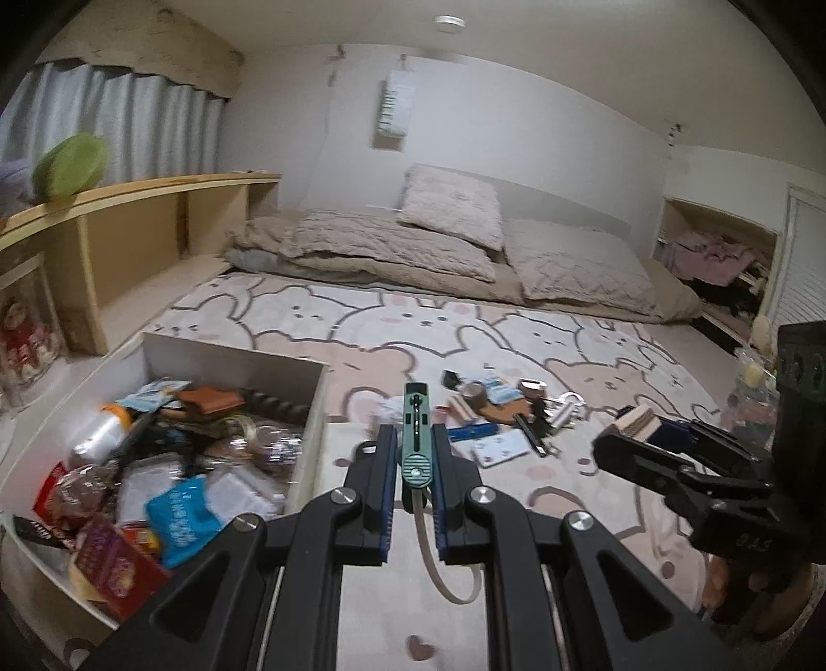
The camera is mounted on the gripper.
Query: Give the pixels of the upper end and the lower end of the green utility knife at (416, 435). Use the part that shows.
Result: (417, 382) and (416, 489)
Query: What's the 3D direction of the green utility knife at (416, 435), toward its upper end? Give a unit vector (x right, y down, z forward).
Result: x=0.01, y=-0.45, z=0.89
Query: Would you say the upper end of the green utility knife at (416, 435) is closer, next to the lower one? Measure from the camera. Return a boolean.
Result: false
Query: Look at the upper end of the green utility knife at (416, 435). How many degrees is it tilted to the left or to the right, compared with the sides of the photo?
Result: 0 deg
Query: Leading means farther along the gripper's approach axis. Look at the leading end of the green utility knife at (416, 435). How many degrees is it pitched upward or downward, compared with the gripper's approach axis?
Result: upward by 15 deg
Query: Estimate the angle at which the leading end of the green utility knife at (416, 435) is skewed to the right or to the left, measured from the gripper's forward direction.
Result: to the right by 2 deg
